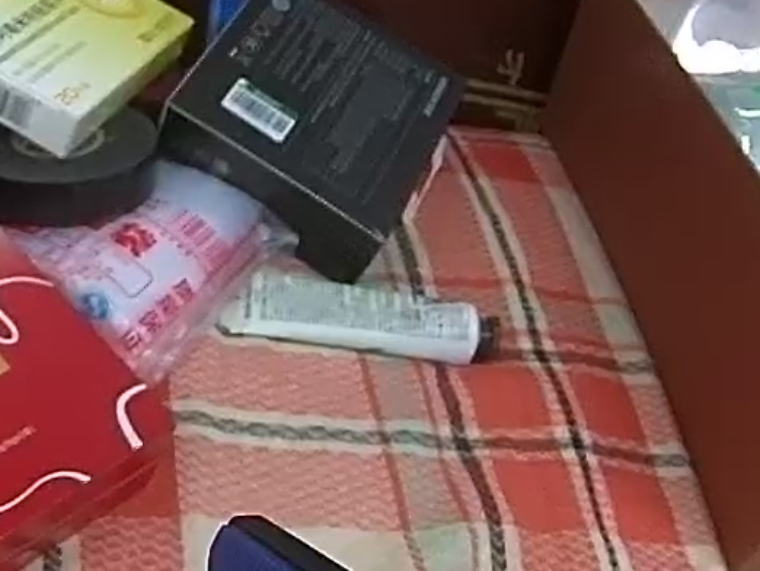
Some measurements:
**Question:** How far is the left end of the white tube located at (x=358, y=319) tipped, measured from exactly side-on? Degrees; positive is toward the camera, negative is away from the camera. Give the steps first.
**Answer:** Ends: left (x=219, y=296); right (x=495, y=342)
Axis, right to left (right, down, forward): x=-0.98, y=-0.16, z=-0.14
Result: 7

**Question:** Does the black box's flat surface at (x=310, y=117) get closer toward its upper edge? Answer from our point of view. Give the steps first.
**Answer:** Normal (right, down, forward): x=0.34, y=-0.45, z=-0.83
Result: no

